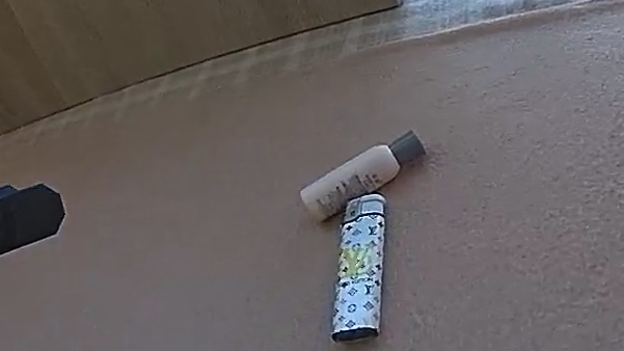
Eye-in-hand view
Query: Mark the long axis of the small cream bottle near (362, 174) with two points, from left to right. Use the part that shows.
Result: (304, 208) and (420, 142)
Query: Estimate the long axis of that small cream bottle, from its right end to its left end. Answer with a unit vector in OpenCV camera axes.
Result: (-0.87, 0.50, 0.03)
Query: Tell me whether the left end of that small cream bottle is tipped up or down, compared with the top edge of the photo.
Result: Down
